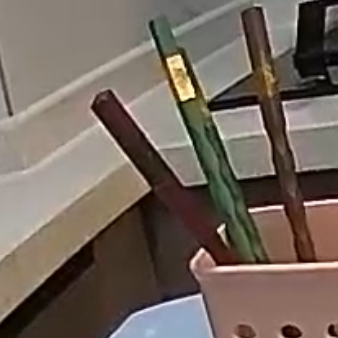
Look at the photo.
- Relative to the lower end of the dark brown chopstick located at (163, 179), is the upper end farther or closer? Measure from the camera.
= closer
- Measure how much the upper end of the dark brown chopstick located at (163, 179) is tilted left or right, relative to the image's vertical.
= 39 deg left
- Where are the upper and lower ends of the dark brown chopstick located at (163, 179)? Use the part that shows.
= (96, 95) and (231, 263)
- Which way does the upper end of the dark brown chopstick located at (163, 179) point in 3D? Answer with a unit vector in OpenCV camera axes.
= x=-0.58, y=-0.70, z=-0.42
